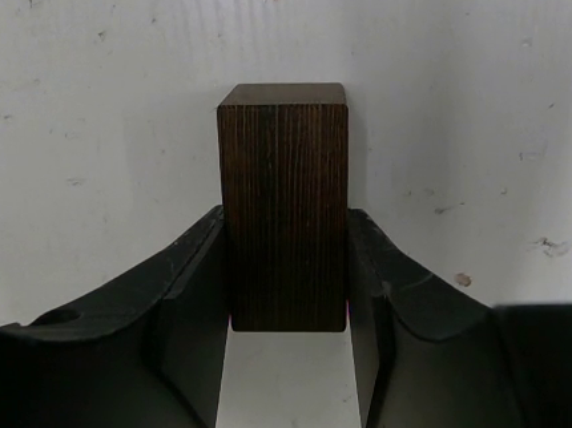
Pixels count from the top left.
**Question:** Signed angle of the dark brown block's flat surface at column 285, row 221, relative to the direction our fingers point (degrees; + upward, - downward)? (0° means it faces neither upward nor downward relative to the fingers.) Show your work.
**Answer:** Normal (right, down, forward): [-0.06, 0.32, -0.95]
Fingers: [0.02, -0.83, 0.55]
Result: 38

